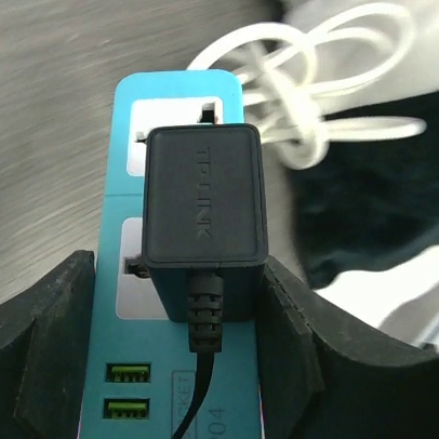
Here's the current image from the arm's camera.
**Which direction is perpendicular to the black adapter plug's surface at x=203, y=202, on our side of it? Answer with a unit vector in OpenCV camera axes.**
(-0.02, -0.40, -0.92)

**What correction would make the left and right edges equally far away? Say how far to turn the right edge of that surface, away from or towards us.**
Turn it away from us by 3 degrees

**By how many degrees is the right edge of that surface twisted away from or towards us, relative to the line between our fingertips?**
Towards by 6 degrees

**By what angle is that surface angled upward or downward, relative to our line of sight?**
Up by 26 degrees

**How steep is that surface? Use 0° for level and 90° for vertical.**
45 degrees

